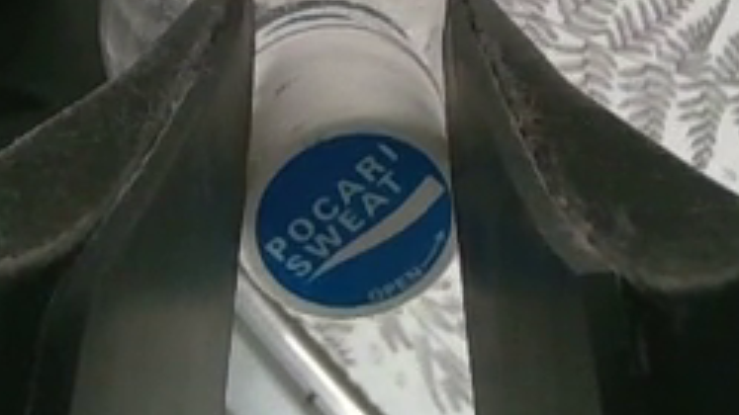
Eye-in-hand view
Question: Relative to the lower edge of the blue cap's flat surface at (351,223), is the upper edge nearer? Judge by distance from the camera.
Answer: yes

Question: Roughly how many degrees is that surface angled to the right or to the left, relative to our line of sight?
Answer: 8° to the right

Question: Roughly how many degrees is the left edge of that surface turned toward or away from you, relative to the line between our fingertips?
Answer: 7° toward me

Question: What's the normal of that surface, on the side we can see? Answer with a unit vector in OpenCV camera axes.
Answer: [0.13, 0.52, -0.84]

